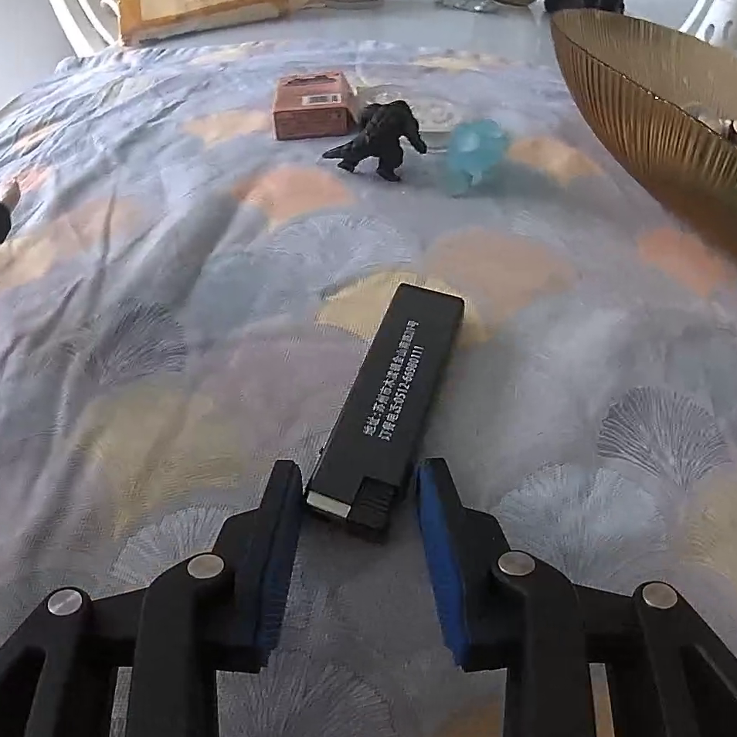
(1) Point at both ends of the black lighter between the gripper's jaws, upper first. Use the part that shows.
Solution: [431, 286] and [343, 530]
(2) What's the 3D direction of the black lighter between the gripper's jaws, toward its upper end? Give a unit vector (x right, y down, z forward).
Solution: x=0.32, y=-0.80, z=0.51
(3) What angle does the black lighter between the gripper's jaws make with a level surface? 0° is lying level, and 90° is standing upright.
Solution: 2 deg.
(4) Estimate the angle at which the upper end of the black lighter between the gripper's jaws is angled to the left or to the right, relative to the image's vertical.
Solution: 20 deg to the right.
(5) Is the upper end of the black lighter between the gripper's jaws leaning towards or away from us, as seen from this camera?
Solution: Away from us.
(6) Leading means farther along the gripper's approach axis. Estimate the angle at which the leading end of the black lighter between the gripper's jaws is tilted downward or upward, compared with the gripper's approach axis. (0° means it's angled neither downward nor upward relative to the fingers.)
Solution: 41 deg upward.
